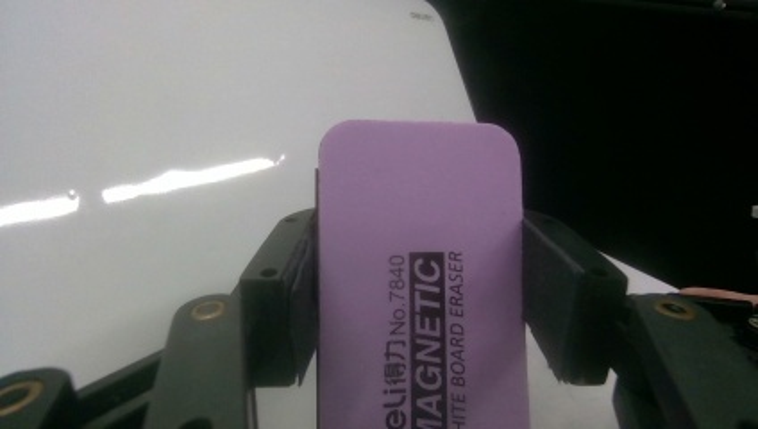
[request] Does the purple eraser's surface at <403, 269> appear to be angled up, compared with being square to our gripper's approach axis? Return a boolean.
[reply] true
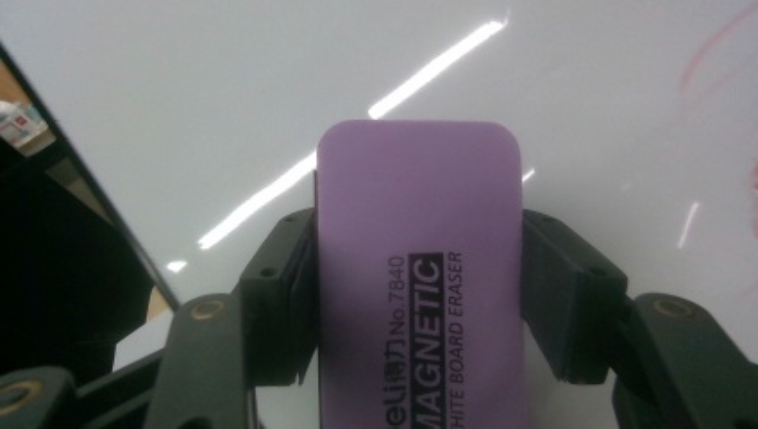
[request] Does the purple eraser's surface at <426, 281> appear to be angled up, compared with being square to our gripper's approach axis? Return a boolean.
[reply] true
